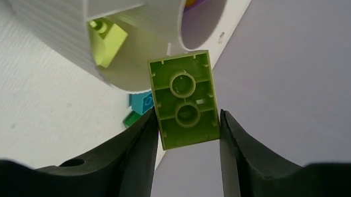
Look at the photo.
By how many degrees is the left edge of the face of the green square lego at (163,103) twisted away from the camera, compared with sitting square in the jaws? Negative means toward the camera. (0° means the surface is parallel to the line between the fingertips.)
-7

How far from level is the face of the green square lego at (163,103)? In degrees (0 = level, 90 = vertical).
62 degrees

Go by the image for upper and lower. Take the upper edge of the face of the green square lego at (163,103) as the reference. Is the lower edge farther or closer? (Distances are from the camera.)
Farther

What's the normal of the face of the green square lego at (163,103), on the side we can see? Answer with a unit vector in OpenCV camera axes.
[0.02, 0.15, -0.99]

